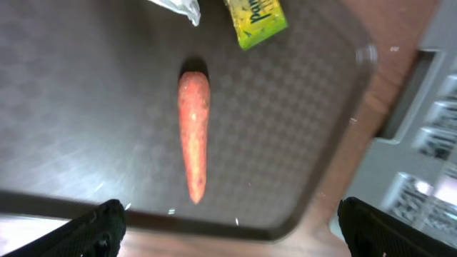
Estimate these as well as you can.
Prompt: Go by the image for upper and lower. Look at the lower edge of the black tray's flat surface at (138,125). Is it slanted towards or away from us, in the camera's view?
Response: away from us

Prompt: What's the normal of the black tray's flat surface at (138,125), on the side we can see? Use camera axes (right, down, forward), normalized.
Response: (0.42, 0.27, -0.87)

